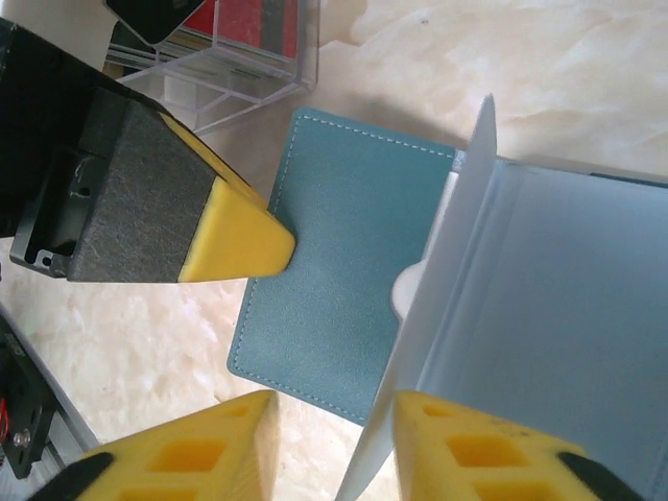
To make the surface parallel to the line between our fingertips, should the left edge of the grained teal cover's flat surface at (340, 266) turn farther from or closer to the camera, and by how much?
turn it closer to the camera by 19°

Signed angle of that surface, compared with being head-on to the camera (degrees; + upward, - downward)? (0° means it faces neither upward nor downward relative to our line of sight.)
1

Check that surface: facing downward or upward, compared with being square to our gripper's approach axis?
up

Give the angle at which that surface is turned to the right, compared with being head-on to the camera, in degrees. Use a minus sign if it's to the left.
-18

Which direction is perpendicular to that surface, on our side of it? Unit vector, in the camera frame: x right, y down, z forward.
(-0.32, -0.06, -0.94)

